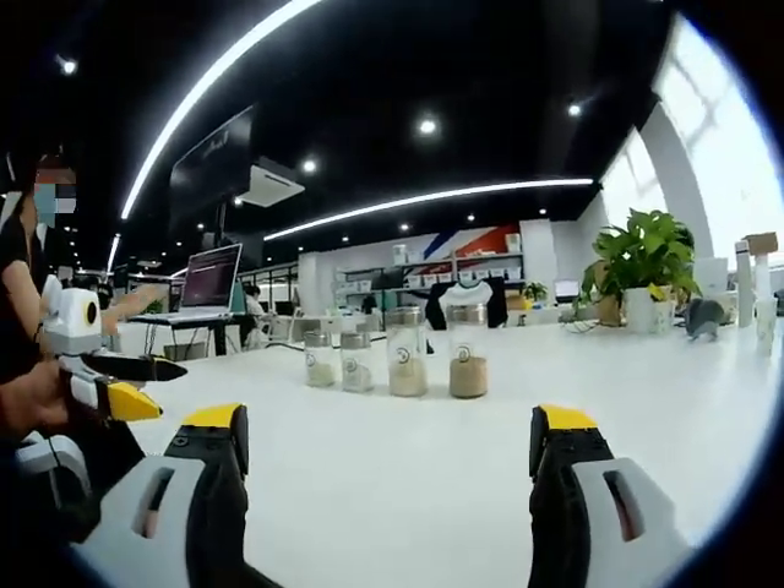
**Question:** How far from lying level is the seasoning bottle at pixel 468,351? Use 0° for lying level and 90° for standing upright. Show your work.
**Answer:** Ends: lower 468,397; upper 466,305
Axis, upper to lower (right, down, forward): x=0.06, y=1.00, z=-0.04
Up: x=-0.05, y=-1.00, z=0.06
Result: 89 degrees

